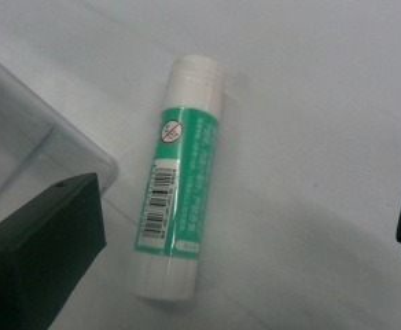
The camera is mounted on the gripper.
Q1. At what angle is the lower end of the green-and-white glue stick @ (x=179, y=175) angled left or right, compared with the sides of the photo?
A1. 9° left.

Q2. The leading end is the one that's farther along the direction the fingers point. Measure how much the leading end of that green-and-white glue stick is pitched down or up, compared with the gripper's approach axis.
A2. 55° up.

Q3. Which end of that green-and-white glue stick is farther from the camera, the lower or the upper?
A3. The upper end.

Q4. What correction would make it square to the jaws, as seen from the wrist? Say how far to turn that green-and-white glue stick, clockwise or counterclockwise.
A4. Turn it 8° counterclockwise.

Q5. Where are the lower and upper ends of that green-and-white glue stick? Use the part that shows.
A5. (x=158, y=299) and (x=198, y=55)

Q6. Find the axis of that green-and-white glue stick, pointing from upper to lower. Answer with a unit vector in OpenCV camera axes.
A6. [-0.14, 0.95, -0.28]

